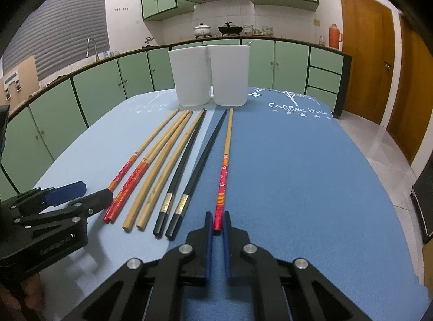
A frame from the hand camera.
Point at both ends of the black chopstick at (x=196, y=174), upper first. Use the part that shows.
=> (x=226, y=109) and (x=168, y=239)
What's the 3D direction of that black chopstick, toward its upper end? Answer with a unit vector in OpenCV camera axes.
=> (0.22, -0.60, 0.77)
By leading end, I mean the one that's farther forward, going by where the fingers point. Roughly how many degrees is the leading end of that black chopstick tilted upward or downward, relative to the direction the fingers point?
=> 29° upward
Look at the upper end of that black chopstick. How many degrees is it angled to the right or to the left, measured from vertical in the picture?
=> 24° to the right
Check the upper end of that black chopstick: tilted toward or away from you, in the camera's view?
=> away from me
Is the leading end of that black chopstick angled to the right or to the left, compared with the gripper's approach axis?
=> to the right
